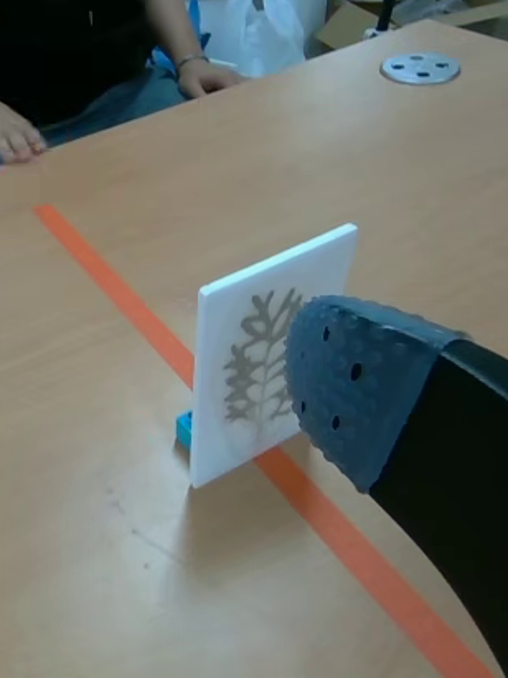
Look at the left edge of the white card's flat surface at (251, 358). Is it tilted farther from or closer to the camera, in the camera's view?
Closer to the camera
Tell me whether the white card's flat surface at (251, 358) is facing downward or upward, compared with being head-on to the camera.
Downward
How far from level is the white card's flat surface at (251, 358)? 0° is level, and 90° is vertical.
86 deg
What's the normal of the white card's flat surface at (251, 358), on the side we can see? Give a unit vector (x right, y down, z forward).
x=0.66, y=0.54, z=-0.52
